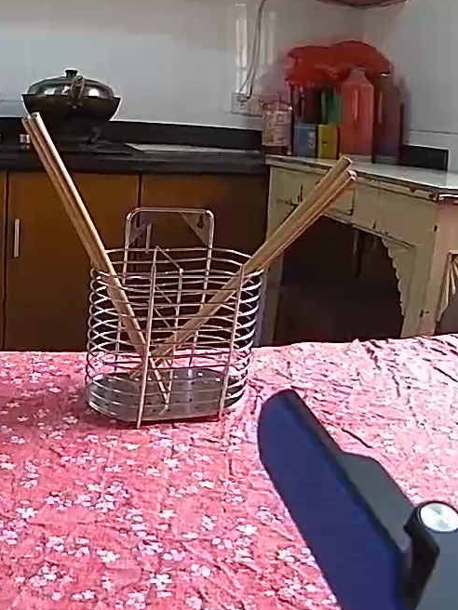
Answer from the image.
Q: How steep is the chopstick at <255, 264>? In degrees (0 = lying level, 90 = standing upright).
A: 52°
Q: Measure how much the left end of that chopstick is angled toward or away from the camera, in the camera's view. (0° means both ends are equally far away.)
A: 11° away
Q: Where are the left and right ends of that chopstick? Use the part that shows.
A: <152, 361> and <352, 163>
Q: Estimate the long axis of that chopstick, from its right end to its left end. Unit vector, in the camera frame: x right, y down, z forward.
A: x=-0.71, y=0.66, z=0.26
